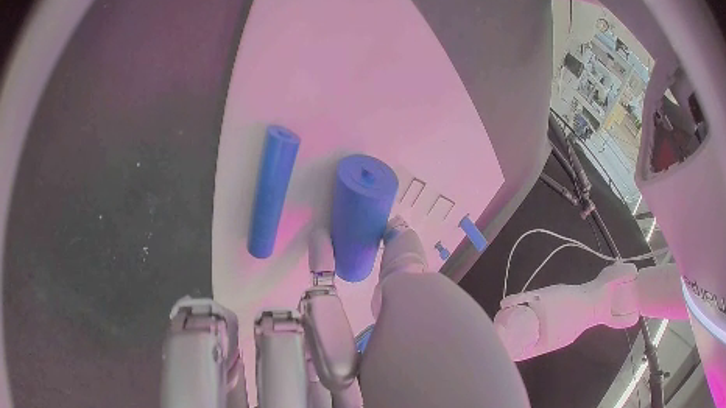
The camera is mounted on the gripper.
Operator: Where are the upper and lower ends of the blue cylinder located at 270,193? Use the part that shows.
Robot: 286,128 and 259,258
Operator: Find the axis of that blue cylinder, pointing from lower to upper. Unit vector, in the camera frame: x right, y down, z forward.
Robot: x=0.45, y=-0.82, z=-0.35
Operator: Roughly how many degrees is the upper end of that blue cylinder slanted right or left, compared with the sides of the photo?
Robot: right by 12°
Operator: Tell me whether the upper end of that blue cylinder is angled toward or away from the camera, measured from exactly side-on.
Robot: toward the camera
